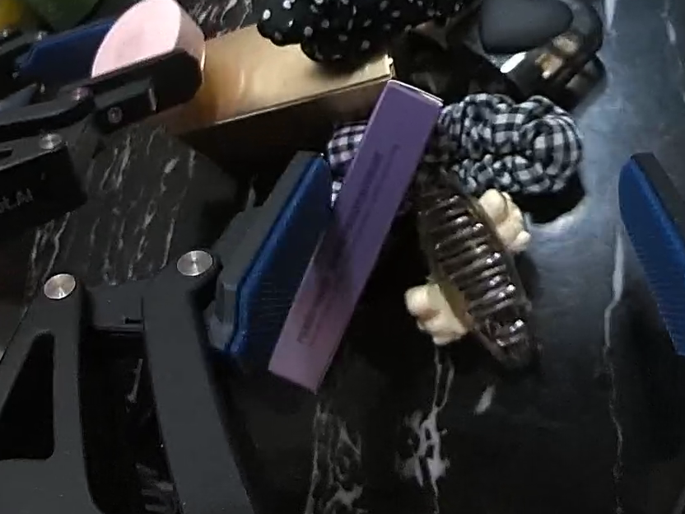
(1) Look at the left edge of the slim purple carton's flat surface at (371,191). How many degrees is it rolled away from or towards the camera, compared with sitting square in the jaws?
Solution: 6° towards
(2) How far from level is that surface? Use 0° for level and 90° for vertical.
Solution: 35°
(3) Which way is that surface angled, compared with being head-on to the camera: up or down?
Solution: down
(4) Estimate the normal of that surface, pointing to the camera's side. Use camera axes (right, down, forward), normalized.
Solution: (-0.16, 0.33, -0.93)
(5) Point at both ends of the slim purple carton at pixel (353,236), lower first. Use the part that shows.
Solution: (294,383) and (414,88)
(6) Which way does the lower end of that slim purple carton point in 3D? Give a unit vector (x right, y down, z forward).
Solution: (-0.36, 0.87, 0.34)
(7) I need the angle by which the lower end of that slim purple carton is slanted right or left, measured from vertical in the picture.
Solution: 22° left
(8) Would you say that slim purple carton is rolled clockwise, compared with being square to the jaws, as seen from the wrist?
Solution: yes
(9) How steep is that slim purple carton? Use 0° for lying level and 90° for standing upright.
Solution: 20°
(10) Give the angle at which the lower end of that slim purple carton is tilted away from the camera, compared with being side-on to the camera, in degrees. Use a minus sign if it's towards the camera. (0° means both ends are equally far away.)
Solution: 19
